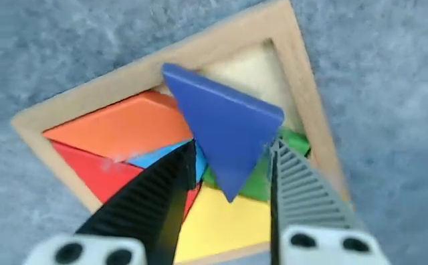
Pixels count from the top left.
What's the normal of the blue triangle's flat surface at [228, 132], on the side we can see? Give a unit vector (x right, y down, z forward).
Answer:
[-0.09, 0.60, -0.79]
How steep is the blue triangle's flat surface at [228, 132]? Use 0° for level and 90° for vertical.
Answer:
4 deg
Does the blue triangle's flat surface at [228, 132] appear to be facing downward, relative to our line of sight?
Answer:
yes
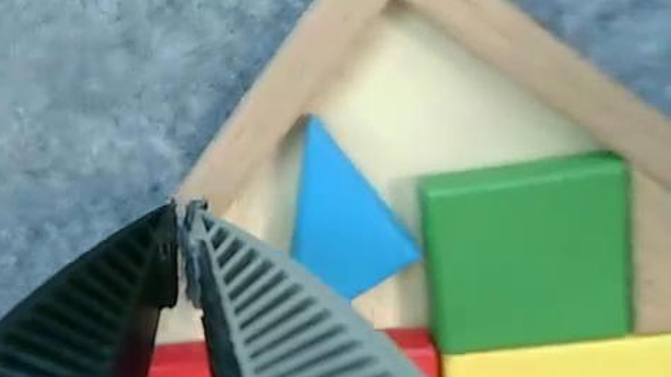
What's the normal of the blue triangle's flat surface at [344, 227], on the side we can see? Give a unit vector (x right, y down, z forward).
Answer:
[-0.01, 0.32, -0.95]
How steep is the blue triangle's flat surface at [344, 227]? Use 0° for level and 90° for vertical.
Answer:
4 deg
